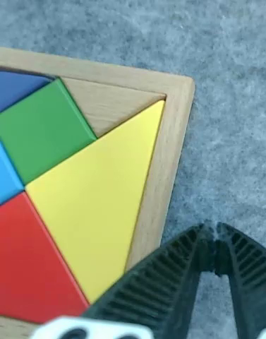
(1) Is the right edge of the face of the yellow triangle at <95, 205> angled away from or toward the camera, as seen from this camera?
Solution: Toward the camera.
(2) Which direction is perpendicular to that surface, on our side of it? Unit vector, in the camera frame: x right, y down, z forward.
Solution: x=-0.29, y=-0.19, z=-0.94
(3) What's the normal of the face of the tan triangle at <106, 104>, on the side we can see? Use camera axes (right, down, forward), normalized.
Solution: x=-0.30, y=-0.21, z=-0.93
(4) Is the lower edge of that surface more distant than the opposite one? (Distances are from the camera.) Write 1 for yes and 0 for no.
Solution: 0
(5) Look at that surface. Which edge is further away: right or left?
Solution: The left edge.
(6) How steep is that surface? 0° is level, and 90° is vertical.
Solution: 1°.
